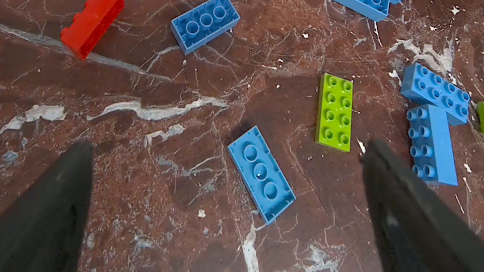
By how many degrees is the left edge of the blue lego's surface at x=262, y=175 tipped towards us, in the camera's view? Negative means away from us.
17
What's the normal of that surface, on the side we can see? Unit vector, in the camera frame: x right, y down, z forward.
[0.25, -0.09, -0.96]
